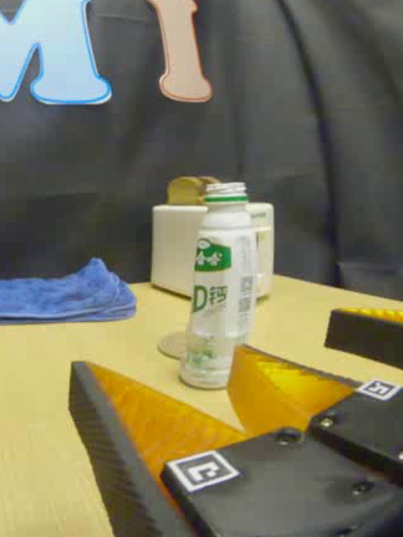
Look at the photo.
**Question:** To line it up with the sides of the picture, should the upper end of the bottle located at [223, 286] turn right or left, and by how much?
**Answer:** turn it 6° left

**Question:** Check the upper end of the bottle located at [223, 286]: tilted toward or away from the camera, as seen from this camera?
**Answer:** toward

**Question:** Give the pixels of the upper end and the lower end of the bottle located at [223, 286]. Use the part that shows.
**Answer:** [226, 183] and [205, 388]

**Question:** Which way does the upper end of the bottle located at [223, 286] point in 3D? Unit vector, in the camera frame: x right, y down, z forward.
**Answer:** (0.04, -0.98, -0.19)

